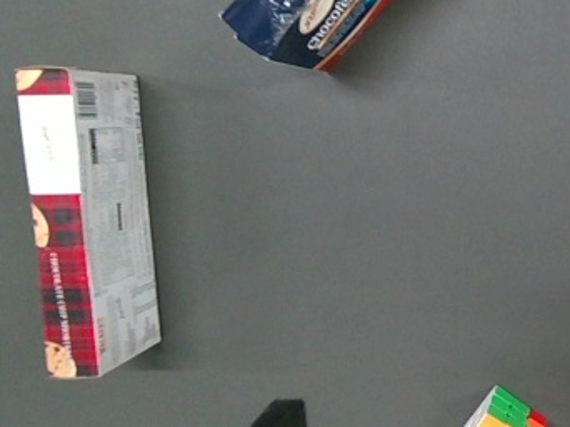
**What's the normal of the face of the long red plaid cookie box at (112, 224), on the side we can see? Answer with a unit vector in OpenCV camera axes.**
(0.94, -0.01, -0.35)

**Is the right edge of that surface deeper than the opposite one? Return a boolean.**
True

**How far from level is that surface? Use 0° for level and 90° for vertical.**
88 deg.

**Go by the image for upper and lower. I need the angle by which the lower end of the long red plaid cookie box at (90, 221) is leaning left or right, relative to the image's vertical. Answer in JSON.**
{"direction": "right", "degrees": 7}

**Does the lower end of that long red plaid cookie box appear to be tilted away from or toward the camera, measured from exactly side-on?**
Away.

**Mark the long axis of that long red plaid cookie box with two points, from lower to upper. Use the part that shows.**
(110, 373) and (70, 67)

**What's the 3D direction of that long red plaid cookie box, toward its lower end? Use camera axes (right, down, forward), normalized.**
(0.08, 0.98, 0.16)

